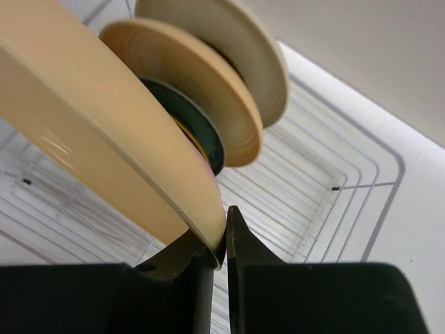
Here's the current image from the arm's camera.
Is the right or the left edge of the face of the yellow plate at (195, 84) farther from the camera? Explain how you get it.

Normal (right, down, forward): [-0.38, 0.78, -0.50]
Result: the left edge

